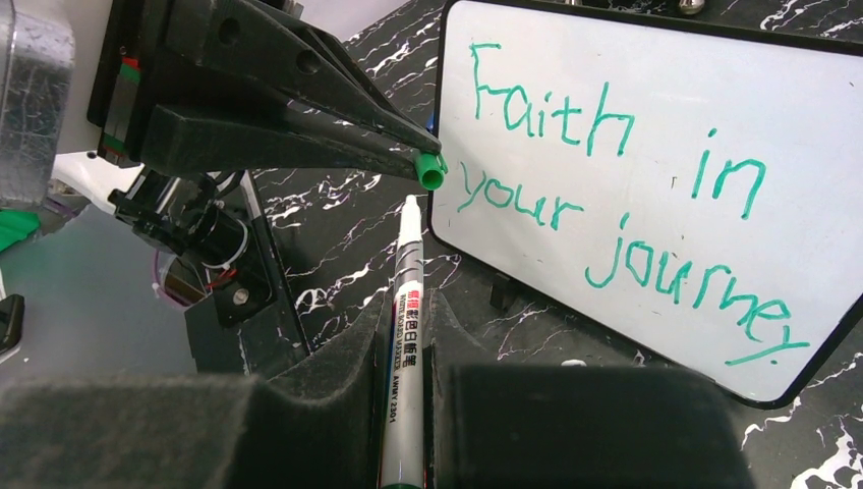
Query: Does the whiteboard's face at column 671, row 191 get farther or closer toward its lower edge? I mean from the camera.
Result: farther
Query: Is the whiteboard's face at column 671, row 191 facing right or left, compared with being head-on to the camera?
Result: left
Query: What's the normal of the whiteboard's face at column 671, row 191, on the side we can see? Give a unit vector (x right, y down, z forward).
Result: (-0.66, 0.38, -0.65)
